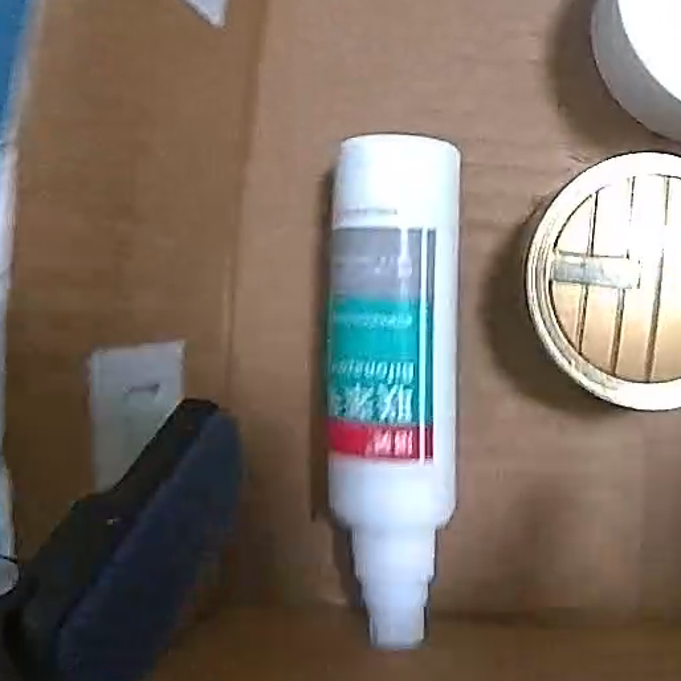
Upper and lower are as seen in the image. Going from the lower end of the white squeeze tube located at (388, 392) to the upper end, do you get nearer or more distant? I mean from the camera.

Nearer

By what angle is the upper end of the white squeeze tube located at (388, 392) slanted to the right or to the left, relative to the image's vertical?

0°

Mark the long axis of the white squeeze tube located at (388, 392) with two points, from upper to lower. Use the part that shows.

(394, 133) and (395, 649)

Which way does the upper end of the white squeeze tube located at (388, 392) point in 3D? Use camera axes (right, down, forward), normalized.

[0.02, -1.00, -0.09]

